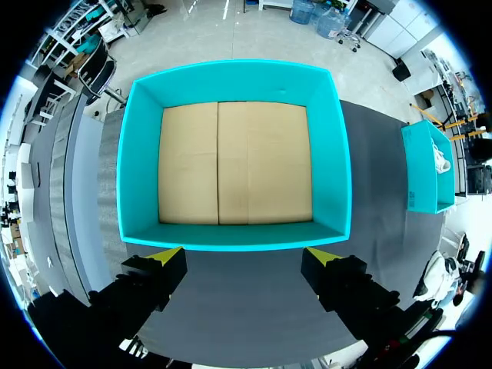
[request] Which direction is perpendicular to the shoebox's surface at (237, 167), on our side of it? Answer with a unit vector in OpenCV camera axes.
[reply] x=0.03, y=-0.03, z=-1.00
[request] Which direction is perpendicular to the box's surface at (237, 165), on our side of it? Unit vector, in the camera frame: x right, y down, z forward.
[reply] x=0.03, y=-0.03, z=-1.00
